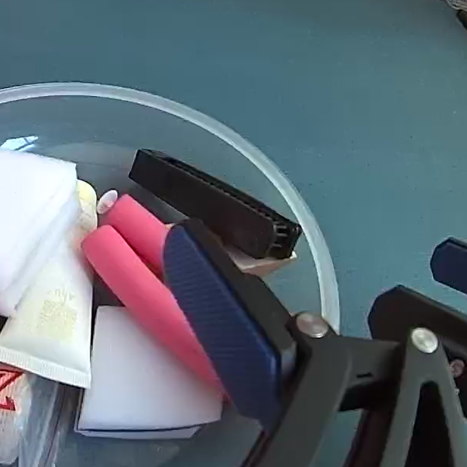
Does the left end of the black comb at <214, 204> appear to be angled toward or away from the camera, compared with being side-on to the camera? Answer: away
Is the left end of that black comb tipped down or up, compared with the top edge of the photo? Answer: up
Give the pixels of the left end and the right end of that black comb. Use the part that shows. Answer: <133, 157> and <293, 251>
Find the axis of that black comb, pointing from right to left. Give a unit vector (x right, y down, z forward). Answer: (-0.73, -0.45, 0.51)
